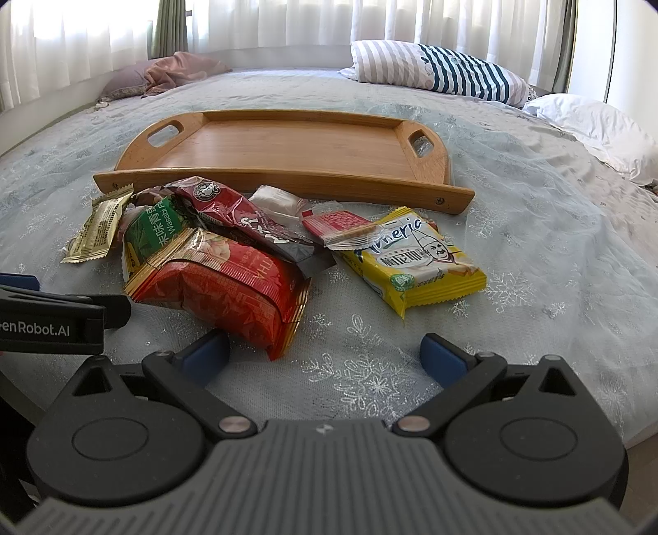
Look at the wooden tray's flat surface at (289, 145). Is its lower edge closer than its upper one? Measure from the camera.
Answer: Yes.
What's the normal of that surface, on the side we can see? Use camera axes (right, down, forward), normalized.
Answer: x=0.05, y=-0.75, z=-0.66
